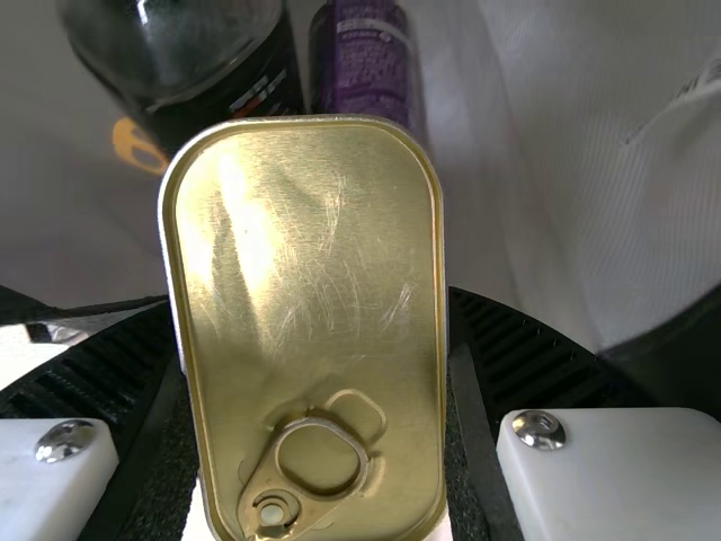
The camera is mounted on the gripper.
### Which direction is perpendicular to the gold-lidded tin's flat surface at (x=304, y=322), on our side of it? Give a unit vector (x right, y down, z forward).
[0.10, 0.12, -0.99]

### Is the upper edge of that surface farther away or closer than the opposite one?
Closer.

